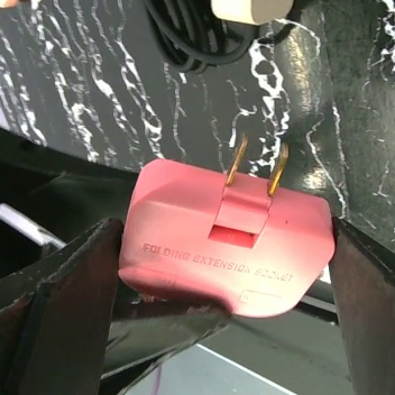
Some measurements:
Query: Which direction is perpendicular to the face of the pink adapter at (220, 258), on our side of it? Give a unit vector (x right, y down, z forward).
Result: (-0.07, 0.66, -0.75)
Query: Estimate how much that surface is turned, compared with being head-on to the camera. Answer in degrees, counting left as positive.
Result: 2
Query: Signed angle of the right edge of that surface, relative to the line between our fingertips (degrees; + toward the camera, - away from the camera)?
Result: 1
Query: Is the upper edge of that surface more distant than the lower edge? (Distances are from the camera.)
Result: no
